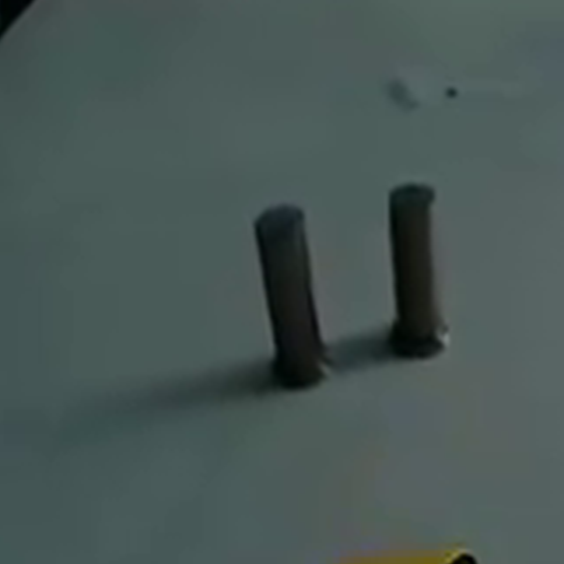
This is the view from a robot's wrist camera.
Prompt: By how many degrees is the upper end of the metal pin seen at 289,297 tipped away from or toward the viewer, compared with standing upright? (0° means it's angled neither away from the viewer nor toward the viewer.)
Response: Away from the viewer by 2 degrees.

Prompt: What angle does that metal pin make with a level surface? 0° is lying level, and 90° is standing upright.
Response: 88 degrees.

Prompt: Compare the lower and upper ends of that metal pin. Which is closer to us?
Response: The upper end.

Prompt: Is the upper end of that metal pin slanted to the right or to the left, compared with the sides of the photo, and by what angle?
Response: To the left by 9 degrees.

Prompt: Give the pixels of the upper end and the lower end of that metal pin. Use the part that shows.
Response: 278,207 and 306,387

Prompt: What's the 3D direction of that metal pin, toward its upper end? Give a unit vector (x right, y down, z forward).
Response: x=-0.14, y=-0.85, z=-0.52

